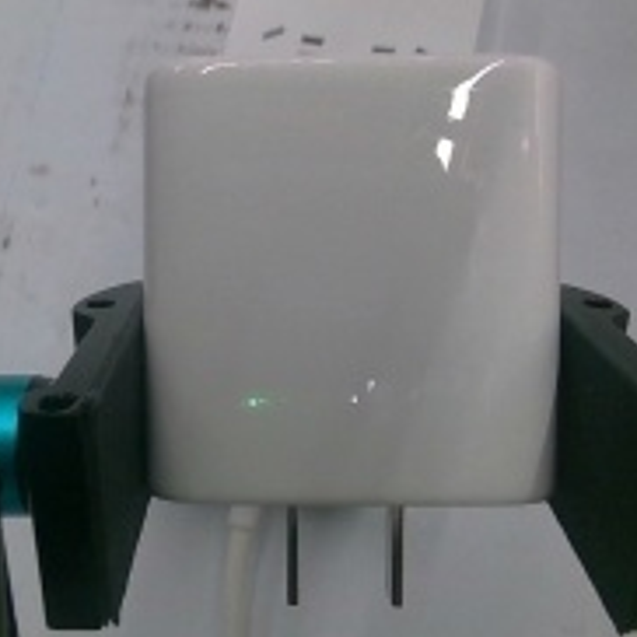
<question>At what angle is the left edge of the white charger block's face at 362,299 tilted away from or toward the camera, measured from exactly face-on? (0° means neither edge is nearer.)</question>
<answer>Toward by 3°</answer>
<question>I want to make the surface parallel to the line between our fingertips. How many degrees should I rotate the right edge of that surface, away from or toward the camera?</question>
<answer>Turn it away from the camera by 3°</answer>
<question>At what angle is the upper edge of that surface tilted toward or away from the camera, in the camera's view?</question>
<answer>Toward by 3°</answer>
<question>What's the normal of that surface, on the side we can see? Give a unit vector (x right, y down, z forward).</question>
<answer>x=0.00, y=0.08, z=-1.00</answer>
